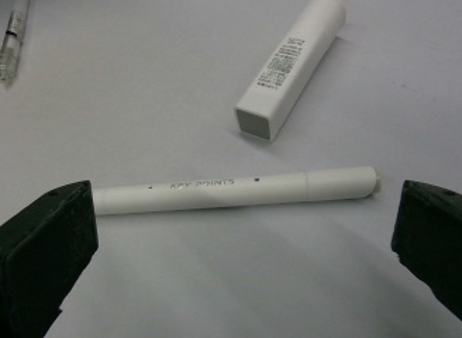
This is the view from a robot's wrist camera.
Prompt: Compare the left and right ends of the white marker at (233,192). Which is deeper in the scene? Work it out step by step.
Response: Ends: left (93,202); right (379,180)
Axis, right to left (right, down, forward): (-0.99, 0.09, 0.14)
Result: left

